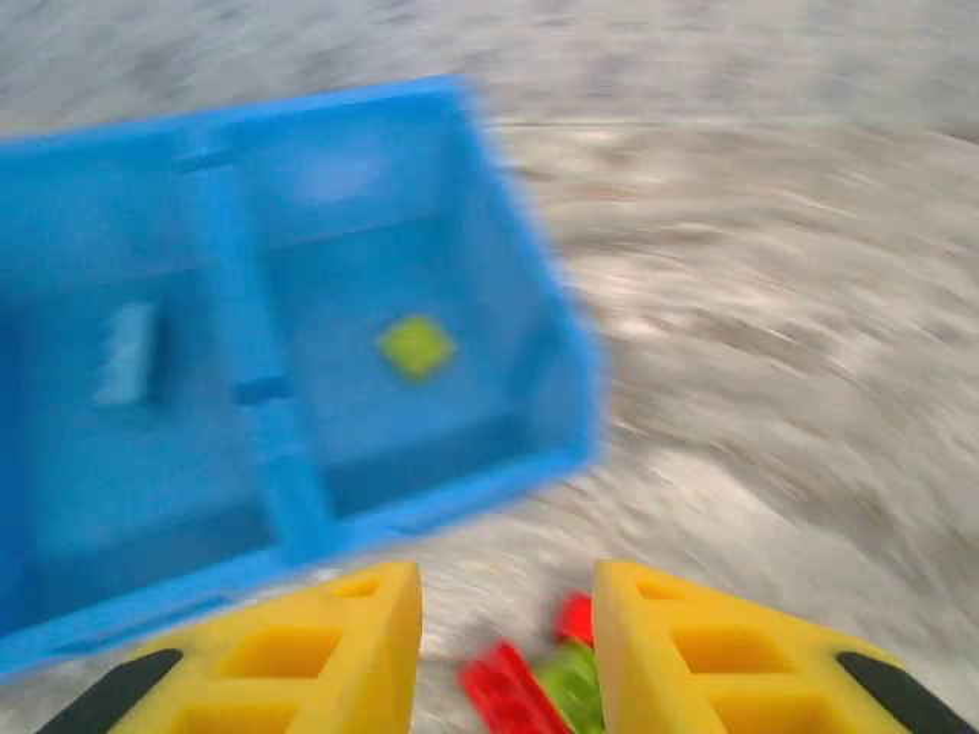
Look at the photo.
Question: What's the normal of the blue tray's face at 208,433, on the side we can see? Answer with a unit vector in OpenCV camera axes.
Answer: x=0.14, y=-0.43, z=-0.89

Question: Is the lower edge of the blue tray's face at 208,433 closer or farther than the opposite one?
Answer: closer

